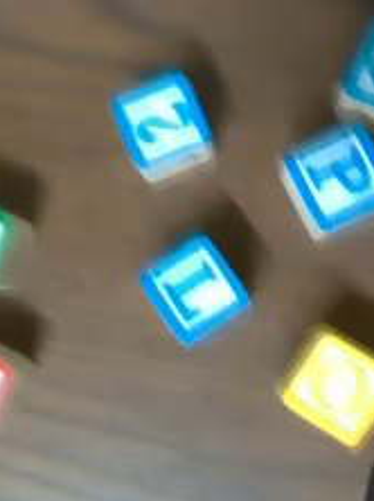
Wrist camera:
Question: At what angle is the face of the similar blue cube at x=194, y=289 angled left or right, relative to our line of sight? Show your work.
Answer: Normal (right, down, forward): x=-0.08, y=-0.10, z=-0.99
Result: left by 4°

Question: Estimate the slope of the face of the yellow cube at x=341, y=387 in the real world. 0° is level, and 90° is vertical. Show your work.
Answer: Normal (right, down, forward): x=-0.08, y=-0.06, z=-0.99
Up: x=-0.08, y=-0.09, z=-0.99
Result: 1°

